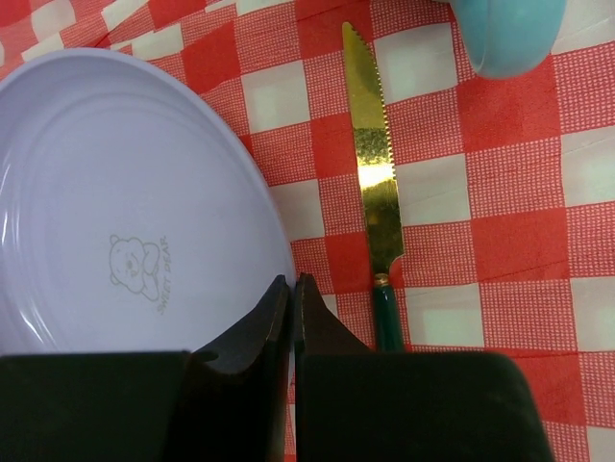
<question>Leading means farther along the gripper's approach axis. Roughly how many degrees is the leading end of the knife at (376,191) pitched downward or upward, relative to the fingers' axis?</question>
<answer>Up by 44 degrees.</answer>
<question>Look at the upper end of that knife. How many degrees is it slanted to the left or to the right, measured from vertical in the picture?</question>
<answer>Left by 6 degrees.</answer>
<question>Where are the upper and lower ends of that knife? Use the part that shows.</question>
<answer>(357,20) and (393,351)</answer>
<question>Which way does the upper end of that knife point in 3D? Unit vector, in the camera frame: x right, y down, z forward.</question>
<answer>[-0.12, -0.99, -0.06]</answer>
